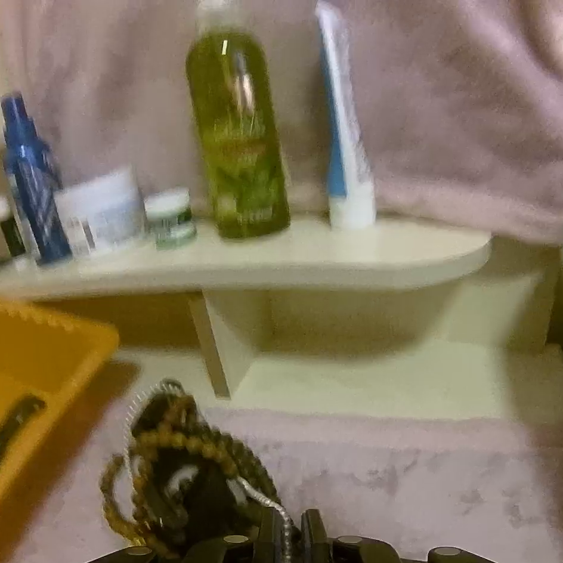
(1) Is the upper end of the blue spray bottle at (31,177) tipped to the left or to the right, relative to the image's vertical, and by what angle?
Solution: Left by 16 deg.
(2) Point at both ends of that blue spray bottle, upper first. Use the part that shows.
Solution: (10,93) and (58,261)
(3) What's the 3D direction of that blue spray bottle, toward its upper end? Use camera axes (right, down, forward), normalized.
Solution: x=-0.20, y=-0.94, z=-0.29
